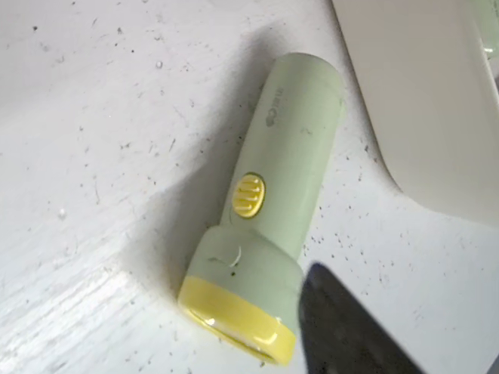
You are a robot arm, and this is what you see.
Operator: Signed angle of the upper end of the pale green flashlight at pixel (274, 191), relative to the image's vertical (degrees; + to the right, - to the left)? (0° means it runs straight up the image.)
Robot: 16
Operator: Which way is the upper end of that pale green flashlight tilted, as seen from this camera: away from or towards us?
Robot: Away
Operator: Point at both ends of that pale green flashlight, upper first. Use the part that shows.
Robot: (313, 55) and (230, 343)
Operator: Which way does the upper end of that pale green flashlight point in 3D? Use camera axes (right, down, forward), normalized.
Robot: (0.33, -0.87, 0.35)
